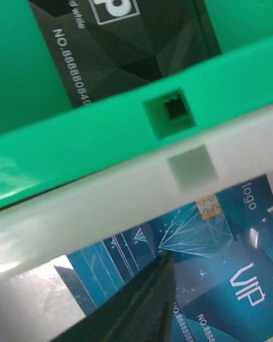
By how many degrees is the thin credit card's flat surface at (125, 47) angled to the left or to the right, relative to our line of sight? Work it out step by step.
Normal (right, down, forward): x=-0.14, y=0.24, z=-0.96
Result: Left by 9 deg.

